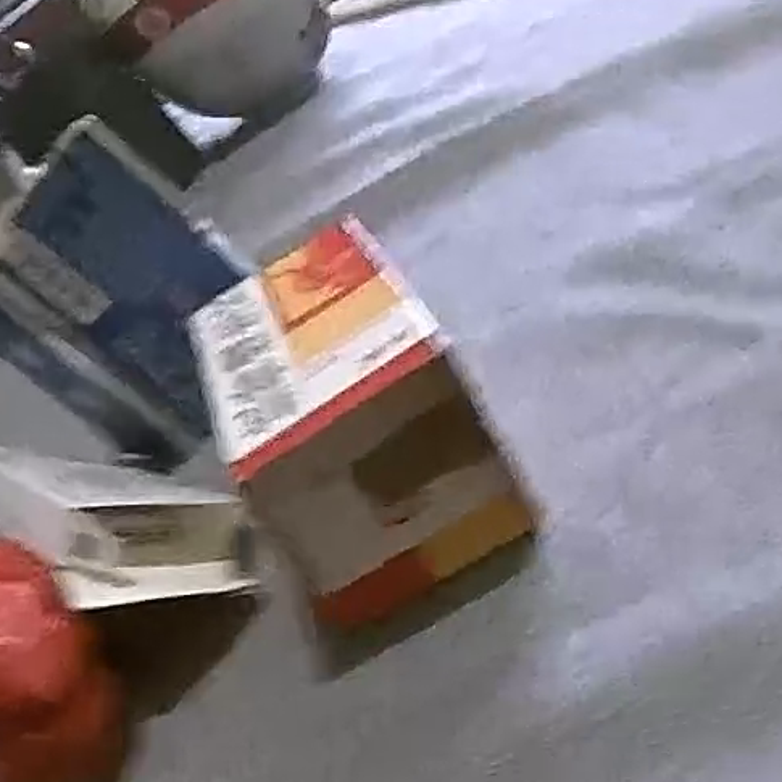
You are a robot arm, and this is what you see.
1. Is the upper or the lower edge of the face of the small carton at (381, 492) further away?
Lower
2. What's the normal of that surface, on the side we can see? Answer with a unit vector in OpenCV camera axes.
x=0.21, y=0.44, z=-0.88
